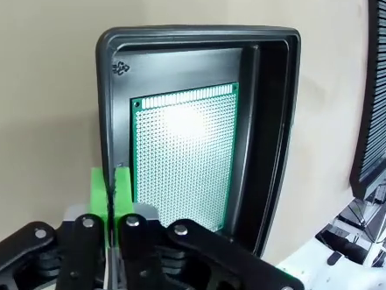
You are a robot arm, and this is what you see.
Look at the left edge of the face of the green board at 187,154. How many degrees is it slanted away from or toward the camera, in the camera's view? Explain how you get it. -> Normal (right, down, forward): (0.58, 0.35, -0.74)
Result: 38 degrees toward.
